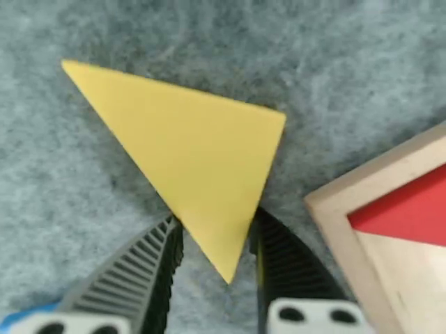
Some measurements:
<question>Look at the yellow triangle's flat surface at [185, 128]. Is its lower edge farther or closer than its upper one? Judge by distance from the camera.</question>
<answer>farther</answer>
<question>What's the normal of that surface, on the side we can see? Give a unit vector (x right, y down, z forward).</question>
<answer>(-0.03, 0.38, -0.93)</answer>
